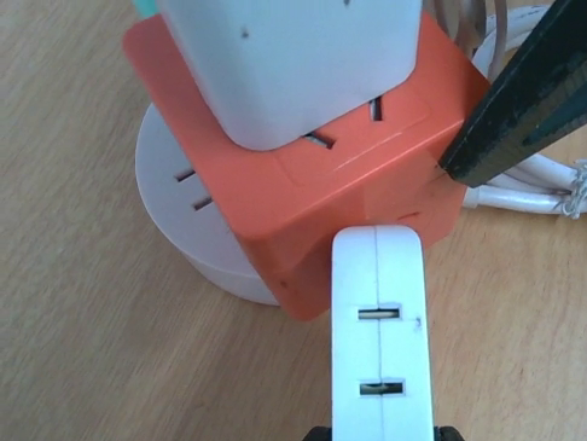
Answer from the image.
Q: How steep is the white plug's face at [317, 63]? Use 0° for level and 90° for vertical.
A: 90°.
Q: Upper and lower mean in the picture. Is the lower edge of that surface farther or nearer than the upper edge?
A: Farther.
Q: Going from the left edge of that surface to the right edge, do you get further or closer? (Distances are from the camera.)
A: Further.
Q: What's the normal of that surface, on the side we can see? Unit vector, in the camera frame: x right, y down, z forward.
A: (0.48, 0.74, -0.48)
